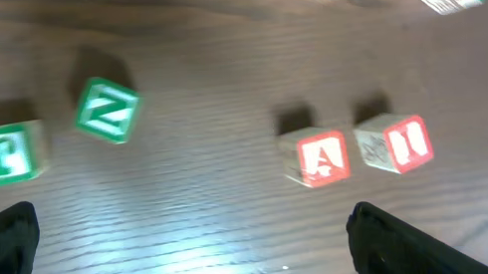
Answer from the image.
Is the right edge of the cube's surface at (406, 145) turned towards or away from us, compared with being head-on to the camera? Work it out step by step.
Normal (right, down, forward): x=0.36, y=0.08, z=-0.93
Result: Away from us.

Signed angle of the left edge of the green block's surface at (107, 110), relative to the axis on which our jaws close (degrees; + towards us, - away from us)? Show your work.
Normal (right, down, forward): x=0.35, y=0.10, z=-0.93
Line between the fingertips: x=0.99, y=0.00, z=0.17
Result: 11

